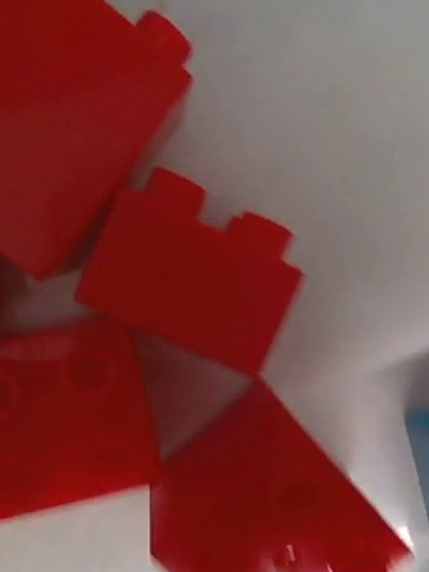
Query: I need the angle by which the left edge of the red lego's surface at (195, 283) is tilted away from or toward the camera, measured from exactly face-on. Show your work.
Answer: Normal (right, down, forward): (0.12, 0.05, -0.99)
Result: 5 degrees toward.
